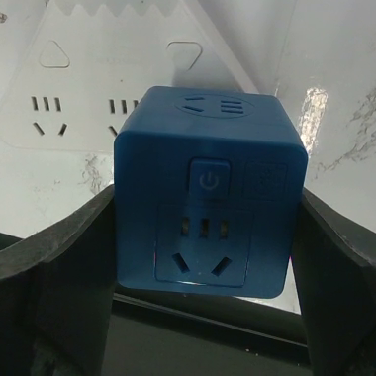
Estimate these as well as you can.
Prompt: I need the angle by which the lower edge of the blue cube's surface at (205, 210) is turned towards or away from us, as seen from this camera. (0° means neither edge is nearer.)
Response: 28 deg away from us

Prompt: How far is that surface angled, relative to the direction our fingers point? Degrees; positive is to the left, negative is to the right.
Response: 1

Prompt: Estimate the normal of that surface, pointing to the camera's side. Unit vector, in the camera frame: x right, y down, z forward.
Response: (-0.06, 0.42, -0.90)

